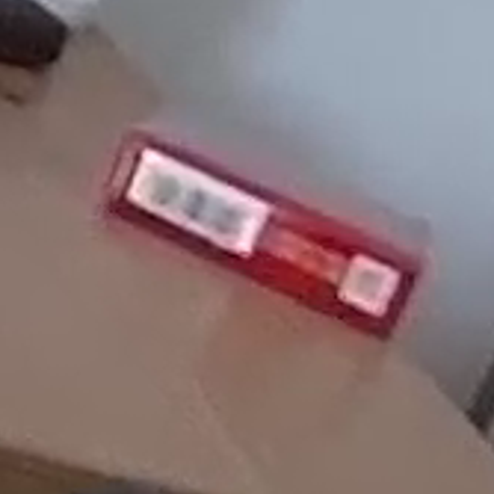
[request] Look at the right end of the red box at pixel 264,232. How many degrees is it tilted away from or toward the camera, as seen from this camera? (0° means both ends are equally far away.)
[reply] toward by 1°
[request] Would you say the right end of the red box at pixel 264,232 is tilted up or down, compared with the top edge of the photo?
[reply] down
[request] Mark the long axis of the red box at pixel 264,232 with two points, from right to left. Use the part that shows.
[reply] 414,301 and 113,163
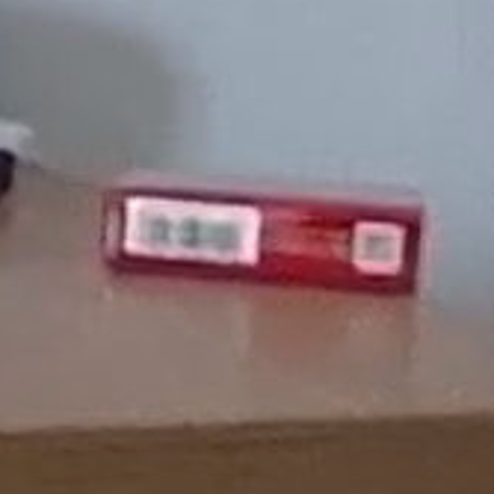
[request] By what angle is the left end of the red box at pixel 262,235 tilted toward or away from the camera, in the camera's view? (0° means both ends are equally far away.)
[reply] away by 2°
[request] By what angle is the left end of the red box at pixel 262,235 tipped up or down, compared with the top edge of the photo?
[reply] up by 5°
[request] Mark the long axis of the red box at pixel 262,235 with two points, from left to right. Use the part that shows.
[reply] 99,221 and 424,249
